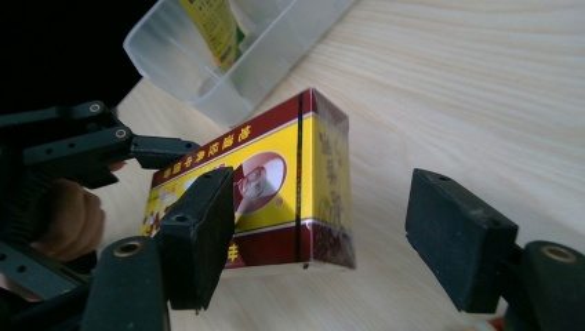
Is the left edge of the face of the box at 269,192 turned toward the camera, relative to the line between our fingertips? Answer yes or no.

No

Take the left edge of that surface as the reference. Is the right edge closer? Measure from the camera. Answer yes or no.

Yes

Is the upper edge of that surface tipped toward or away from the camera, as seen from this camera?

Away

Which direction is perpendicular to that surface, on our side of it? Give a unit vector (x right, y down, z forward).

[-0.62, -0.32, -0.72]

